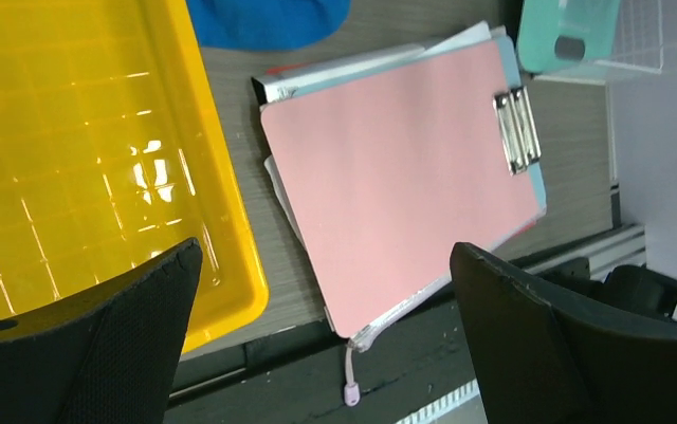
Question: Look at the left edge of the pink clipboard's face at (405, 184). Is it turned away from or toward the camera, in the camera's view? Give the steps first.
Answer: Normal (right, down, forward): x=0.50, y=0.04, z=-0.86
Result: toward

